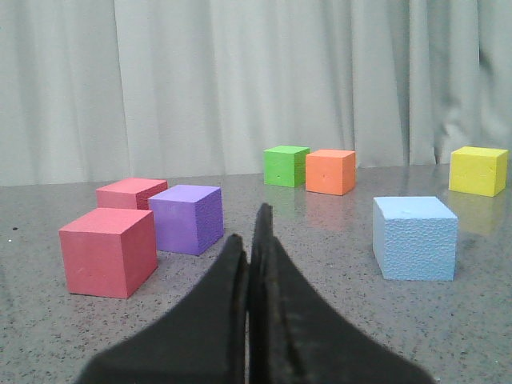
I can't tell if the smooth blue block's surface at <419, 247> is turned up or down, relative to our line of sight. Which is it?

Down

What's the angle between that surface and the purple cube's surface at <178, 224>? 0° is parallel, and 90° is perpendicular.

14 deg

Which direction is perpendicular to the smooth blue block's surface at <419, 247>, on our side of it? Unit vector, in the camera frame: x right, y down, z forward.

x=-0.13, y=0.28, z=-0.95

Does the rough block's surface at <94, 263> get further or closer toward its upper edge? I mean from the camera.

Closer

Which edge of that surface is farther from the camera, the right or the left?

The left edge

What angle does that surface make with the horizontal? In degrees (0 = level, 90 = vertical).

89 deg

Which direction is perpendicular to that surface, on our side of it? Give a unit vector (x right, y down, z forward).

x=-0.23, y=0.27, z=-0.93

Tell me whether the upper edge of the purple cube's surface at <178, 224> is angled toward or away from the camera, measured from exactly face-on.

Toward the camera

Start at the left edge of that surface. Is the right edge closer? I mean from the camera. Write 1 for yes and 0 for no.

1

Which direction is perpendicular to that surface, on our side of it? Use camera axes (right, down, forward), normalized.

x=-0.36, y=0.28, z=-0.89

